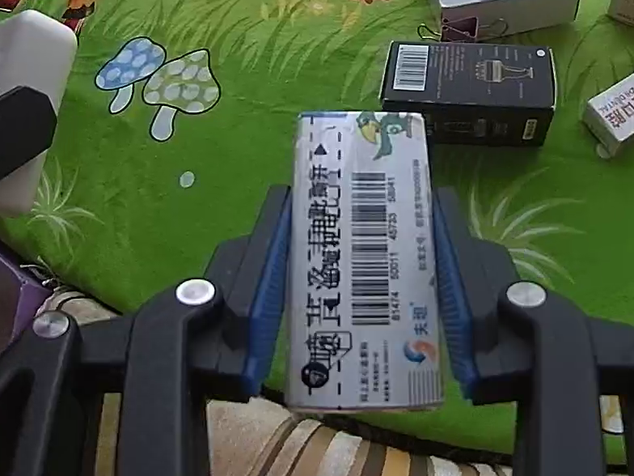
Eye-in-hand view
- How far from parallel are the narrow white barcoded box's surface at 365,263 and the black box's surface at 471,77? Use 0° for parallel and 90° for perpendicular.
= 5°.
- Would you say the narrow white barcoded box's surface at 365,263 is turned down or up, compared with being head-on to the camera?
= Up.
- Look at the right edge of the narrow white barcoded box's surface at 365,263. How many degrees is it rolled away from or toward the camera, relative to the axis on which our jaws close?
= 4° toward the camera.
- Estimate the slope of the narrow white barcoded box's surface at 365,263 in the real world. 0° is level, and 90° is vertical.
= 4°.
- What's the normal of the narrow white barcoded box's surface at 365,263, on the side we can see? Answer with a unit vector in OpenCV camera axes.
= [-0.14, -0.32, -0.94]
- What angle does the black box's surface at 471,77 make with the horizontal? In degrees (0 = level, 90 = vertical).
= 1°.
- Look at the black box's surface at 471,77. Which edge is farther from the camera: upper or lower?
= The upper edge.
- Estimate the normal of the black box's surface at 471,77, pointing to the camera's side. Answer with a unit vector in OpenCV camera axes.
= [-0.22, -0.29, -0.93]
